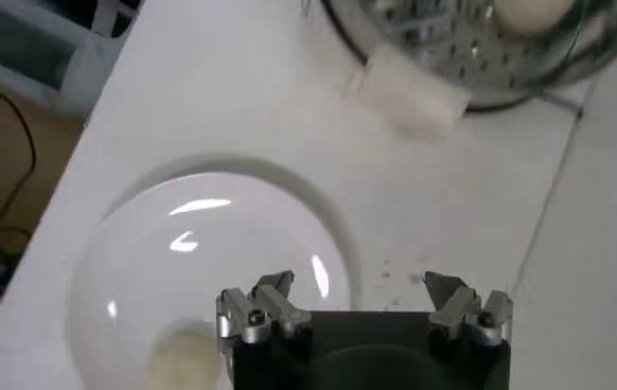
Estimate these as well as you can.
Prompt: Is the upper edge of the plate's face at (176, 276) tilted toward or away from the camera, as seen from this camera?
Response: toward the camera

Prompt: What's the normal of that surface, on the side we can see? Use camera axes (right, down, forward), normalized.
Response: x=0.11, y=0.07, z=-0.99

